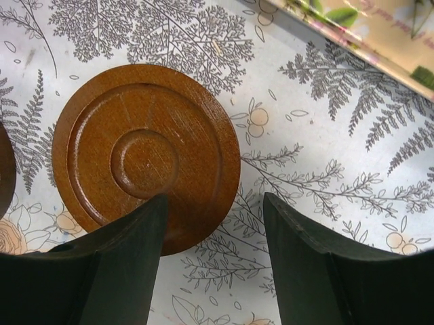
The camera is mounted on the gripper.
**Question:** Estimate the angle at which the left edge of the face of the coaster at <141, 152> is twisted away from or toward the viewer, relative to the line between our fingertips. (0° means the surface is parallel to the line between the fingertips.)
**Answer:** 4 degrees away from the viewer.

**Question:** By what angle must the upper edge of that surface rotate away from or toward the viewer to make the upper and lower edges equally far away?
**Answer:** Turn it 6 degrees away from the viewer.

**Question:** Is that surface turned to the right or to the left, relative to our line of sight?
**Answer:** To the left.

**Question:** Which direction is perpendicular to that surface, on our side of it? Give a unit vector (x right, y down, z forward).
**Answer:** x=-0.08, y=0.14, z=-0.99

